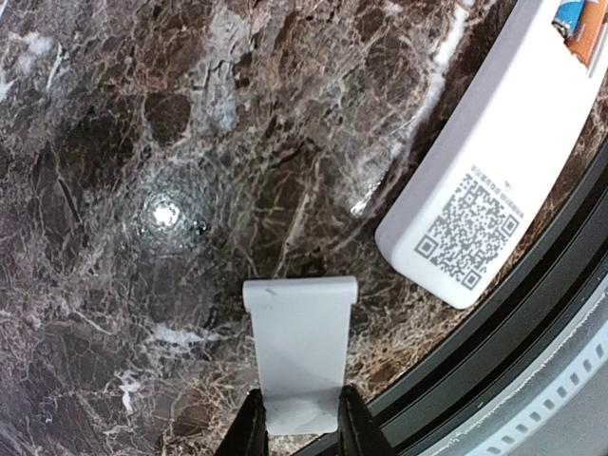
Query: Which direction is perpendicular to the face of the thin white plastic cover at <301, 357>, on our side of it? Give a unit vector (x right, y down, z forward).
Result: (0.05, 0.37, -0.93)
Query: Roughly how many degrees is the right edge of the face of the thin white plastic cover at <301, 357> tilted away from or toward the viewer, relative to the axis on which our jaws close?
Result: 2° away from the viewer.
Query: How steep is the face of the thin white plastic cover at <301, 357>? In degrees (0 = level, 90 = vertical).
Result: 5°.
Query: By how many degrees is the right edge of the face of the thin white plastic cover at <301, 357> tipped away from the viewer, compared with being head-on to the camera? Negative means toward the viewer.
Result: 3
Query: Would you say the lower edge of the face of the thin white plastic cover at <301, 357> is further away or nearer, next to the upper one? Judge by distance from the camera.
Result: Further away.
